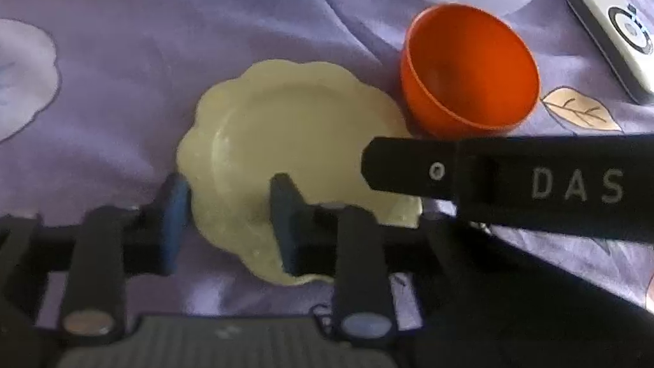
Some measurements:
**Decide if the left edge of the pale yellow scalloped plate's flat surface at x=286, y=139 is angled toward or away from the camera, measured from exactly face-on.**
toward

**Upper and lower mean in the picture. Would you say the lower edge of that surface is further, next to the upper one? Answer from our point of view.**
nope

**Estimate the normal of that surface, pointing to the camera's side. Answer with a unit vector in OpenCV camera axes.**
[0.27, -0.31, -0.91]

